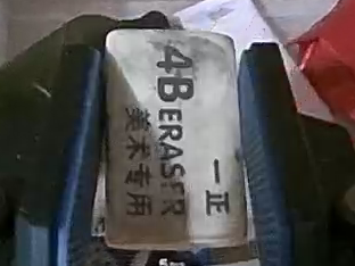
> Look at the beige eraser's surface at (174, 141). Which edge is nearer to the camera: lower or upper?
Lower
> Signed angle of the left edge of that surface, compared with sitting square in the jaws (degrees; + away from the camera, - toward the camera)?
-3
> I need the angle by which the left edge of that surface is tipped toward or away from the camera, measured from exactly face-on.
Toward by 4°
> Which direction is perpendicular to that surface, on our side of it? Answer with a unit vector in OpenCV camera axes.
[0.08, -0.22, -0.97]
